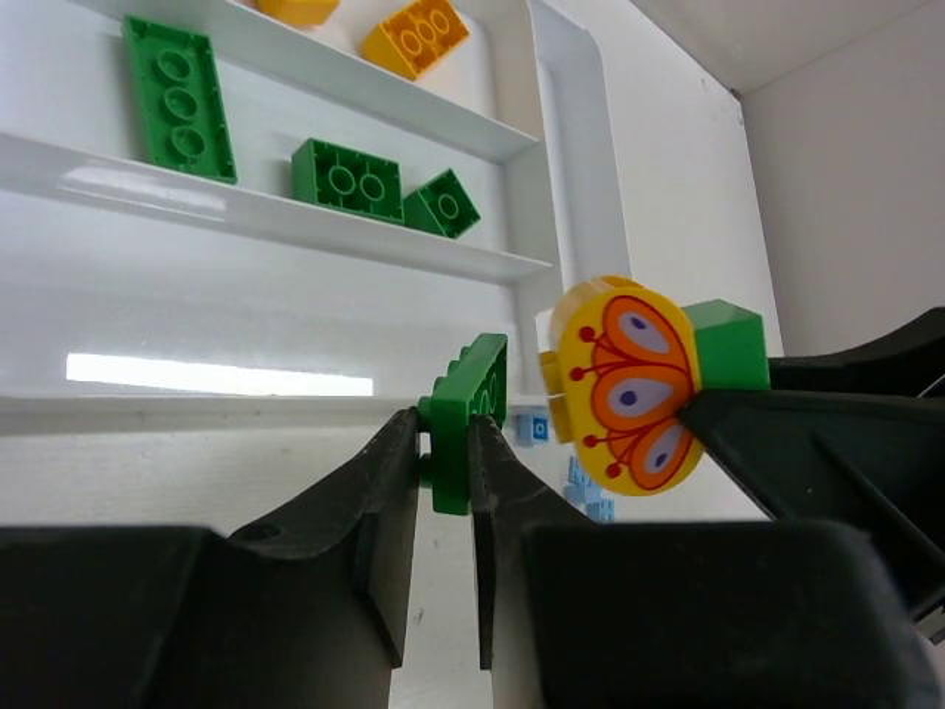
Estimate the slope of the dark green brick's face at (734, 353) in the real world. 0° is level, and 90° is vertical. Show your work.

Normal (right, down, forward): (-0.06, 0.17, -0.98)
Up: (0.68, -0.18, -0.71)
Result: 51°

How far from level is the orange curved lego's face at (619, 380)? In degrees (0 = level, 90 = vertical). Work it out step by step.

Normal (right, down, forward): (-0.04, 0.18, -0.98)
Up: (0.68, -0.18, -0.71)
Result: 50°

